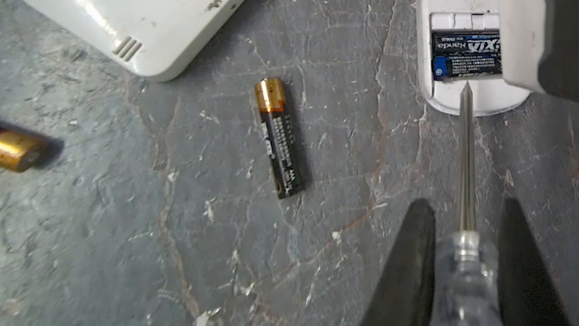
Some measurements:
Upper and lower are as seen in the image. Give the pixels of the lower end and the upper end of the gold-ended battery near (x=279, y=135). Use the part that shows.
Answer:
(x=292, y=195) and (x=266, y=78)
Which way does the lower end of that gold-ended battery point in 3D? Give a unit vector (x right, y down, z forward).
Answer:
[0.28, 0.96, -0.02]
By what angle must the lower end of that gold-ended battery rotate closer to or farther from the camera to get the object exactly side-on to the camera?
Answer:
turn it farther from the camera by 5 deg
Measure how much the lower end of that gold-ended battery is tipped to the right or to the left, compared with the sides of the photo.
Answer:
right by 12 deg
